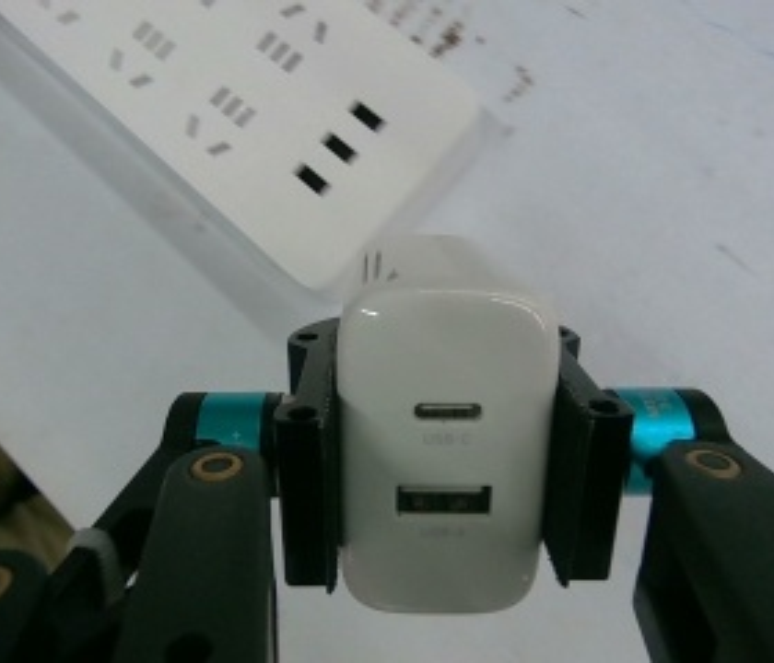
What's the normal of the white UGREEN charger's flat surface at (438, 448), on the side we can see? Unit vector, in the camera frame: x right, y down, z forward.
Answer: (0.02, 0.27, -0.96)
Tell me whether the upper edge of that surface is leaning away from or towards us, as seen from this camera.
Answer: towards
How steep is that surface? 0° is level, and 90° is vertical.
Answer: 23°
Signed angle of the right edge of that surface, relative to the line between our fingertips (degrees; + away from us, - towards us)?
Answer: -1
